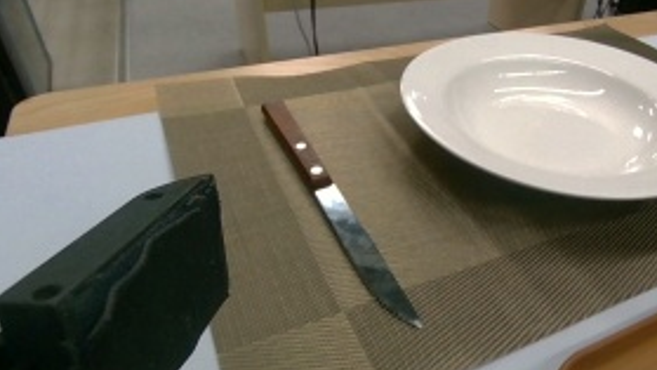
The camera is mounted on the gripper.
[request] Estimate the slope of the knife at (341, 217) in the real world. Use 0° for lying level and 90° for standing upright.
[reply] 4°
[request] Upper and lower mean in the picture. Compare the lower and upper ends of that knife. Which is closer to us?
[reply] lower
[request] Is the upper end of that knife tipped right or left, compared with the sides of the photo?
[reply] left
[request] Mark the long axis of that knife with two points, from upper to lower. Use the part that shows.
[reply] (270, 101) and (411, 332)
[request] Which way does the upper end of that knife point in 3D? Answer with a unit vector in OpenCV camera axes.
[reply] x=-0.38, y=-0.61, z=0.70
